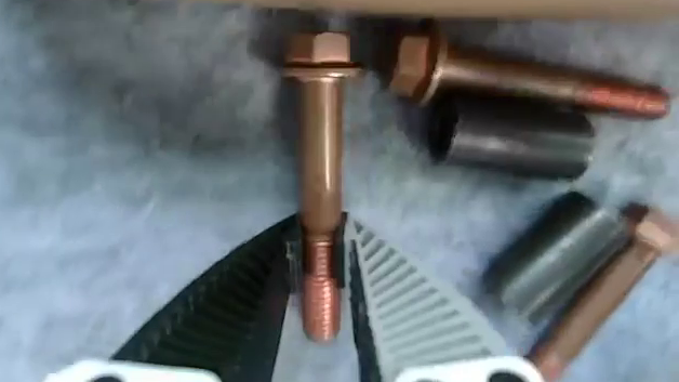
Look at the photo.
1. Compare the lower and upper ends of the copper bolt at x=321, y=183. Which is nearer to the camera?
Upper
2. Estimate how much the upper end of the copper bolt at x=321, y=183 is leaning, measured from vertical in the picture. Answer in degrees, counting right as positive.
0
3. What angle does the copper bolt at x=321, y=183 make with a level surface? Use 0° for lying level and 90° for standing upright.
5 deg
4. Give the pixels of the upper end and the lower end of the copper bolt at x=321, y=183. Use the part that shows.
x=322, y=32 and x=320, y=340
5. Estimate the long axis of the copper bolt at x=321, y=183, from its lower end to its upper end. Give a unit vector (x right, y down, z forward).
x=0.02, y=-0.94, z=-0.33
